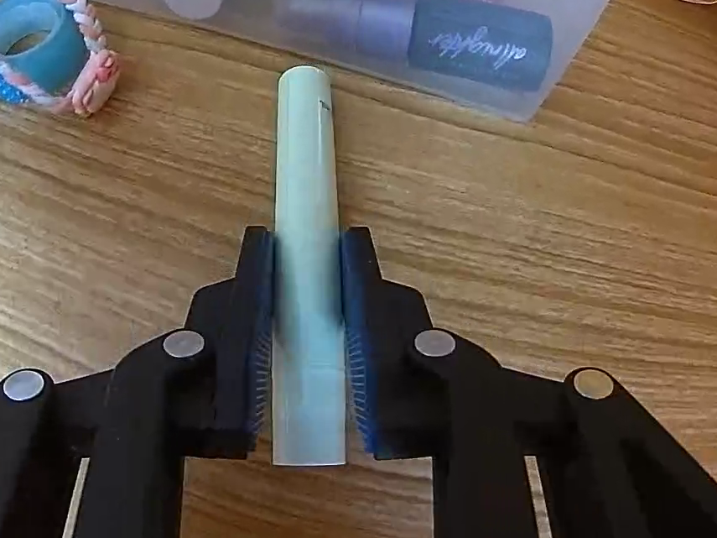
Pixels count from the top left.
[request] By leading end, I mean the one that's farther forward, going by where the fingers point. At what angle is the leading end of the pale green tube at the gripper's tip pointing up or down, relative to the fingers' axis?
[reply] up by 38 degrees
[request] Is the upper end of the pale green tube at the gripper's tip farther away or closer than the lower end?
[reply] farther away
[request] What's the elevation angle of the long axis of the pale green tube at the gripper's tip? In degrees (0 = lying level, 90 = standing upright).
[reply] 0 degrees
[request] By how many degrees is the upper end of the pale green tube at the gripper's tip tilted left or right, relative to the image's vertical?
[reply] left by 1 degree
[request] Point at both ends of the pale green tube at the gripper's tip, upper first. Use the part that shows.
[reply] (303, 66) and (310, 465)
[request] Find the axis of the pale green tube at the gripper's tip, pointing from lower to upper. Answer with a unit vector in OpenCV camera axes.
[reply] (-0.06, -0.94, 0.35)
